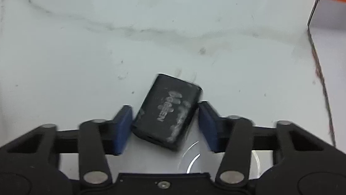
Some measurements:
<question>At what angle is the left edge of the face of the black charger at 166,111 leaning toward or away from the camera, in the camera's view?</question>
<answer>toward the camera by 2°</answer>
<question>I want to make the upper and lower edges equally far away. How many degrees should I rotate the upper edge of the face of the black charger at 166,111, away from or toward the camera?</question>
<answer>turn it toward the camera by 1°</answer>
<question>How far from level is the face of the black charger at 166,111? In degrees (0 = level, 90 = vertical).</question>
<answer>25°</answer>
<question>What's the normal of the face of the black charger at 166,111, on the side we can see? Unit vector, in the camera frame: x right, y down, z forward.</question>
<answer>[0.06, -0.07, -1.00]</answer>
